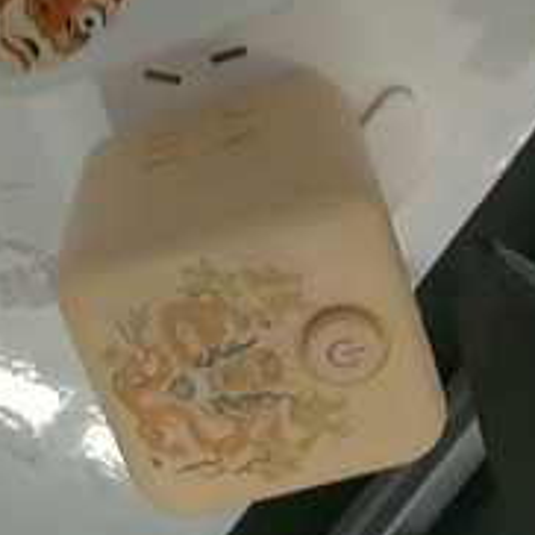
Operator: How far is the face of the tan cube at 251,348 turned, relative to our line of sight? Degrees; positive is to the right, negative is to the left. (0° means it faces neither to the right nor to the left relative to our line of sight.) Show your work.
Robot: Normal (right, down, forward): (0.05, 0.46, -0.89)
Result: 2
